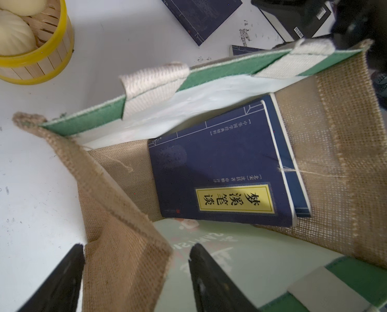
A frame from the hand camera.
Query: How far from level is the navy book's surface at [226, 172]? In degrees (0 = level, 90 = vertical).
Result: 60°
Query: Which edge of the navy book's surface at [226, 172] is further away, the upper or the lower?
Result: the lower edge
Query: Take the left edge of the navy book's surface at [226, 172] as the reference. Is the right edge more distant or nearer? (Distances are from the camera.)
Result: nearer
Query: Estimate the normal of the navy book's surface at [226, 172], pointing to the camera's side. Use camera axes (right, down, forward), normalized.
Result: x=-0.50, y=0.12, z=-0.86
